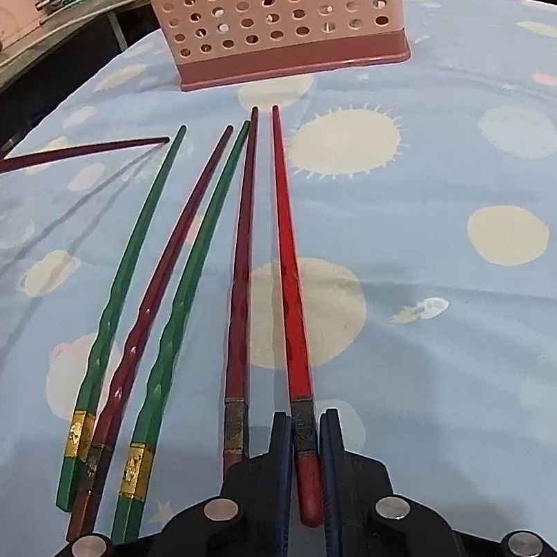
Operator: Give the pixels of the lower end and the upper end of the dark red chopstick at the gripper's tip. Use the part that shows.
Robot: 314,526 and 274,105
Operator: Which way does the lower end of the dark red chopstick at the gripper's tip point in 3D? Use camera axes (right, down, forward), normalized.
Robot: x=0.05, y=0.72, z=-0.70
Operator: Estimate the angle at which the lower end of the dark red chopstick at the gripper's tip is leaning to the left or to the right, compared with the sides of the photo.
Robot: 5 degrees right
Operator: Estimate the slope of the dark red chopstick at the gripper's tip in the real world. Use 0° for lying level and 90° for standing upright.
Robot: 4 degrees
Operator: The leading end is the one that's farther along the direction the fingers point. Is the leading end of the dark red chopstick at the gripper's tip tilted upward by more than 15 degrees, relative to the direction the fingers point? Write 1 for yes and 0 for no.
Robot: 1
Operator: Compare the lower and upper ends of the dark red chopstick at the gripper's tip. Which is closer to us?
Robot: lower
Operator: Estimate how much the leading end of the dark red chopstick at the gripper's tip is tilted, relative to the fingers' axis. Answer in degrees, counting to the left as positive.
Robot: 7
